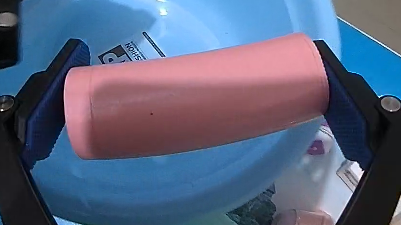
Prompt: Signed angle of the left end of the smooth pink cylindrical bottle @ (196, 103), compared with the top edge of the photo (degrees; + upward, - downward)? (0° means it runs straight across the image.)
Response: -12

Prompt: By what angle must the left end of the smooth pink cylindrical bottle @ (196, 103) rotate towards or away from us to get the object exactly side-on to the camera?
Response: turn it 6° away from us

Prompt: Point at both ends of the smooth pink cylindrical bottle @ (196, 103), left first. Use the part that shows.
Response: (65, 120) and (323, 67)

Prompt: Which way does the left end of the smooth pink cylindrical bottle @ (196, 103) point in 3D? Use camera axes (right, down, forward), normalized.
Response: x=-0.97, y=0.22, z=-0.09

